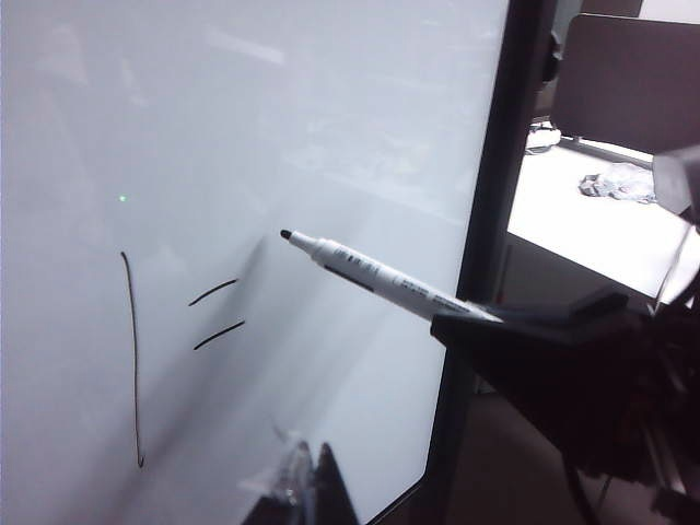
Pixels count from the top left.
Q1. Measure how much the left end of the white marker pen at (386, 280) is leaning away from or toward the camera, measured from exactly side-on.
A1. away by 16 degrees

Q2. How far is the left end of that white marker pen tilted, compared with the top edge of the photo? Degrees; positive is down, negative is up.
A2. -24

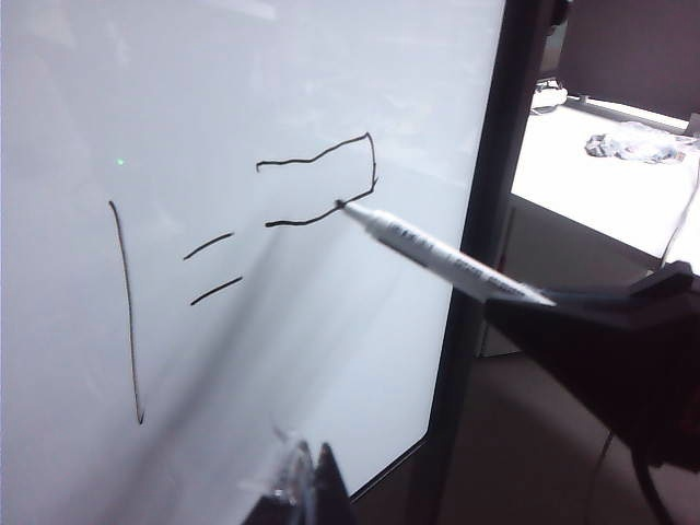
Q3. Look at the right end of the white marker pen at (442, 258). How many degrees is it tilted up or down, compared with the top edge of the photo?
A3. down by 27 degrees

